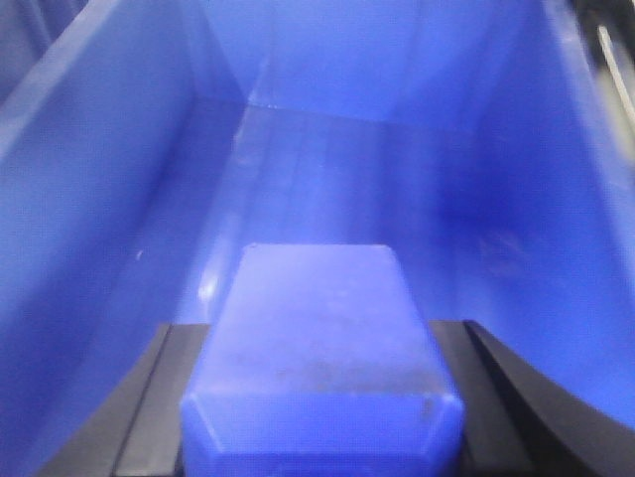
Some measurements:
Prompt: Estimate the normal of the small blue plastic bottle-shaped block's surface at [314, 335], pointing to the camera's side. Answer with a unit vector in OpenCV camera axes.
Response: (0.01, -0.92, -0.39)

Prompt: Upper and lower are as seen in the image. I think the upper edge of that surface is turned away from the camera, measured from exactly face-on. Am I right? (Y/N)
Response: Y

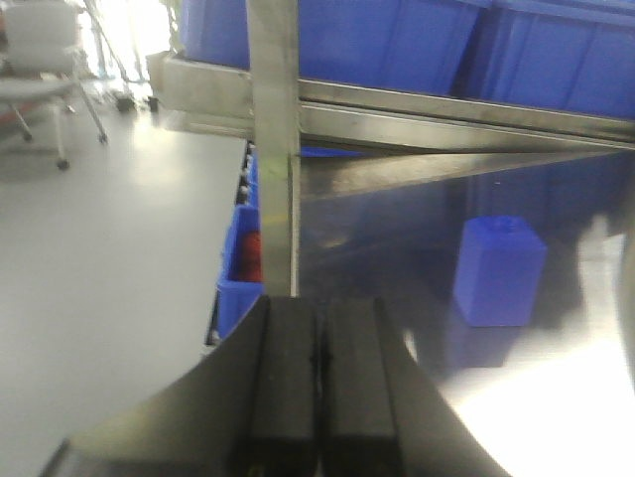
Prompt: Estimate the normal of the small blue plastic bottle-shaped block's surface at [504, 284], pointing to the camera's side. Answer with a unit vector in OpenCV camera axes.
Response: (0.00, 0.49, -0.87)

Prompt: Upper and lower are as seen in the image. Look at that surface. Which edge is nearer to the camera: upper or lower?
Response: Upper.

